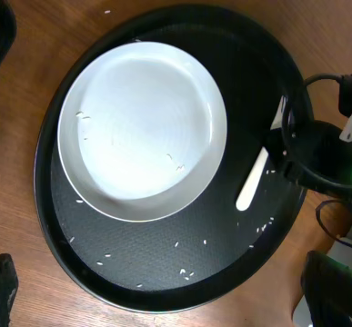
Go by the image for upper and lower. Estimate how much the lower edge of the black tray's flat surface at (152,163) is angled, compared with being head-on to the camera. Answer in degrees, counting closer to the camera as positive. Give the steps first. Normal (right, down, forward): [0.44, 0.24, -0.86]
Result: -15
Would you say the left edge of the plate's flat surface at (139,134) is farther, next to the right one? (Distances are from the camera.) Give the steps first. Normal (right, down, forward): [0.43, 0.25, -0.87]
Result: Nope.
